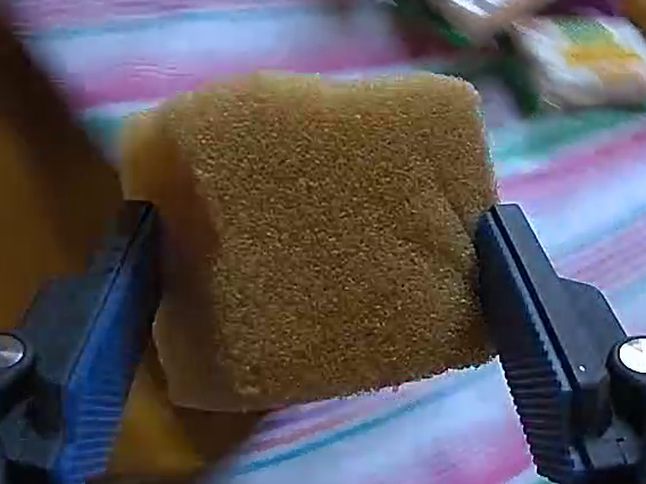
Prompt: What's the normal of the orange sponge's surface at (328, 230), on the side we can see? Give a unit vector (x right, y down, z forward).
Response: (0.20, -0.05, -0.98)

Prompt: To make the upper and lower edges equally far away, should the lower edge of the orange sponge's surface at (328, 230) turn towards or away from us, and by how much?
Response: turn it 4 degrees away from us

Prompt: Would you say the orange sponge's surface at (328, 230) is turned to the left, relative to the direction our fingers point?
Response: nope

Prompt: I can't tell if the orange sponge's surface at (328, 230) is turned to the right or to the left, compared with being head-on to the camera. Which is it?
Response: to the right

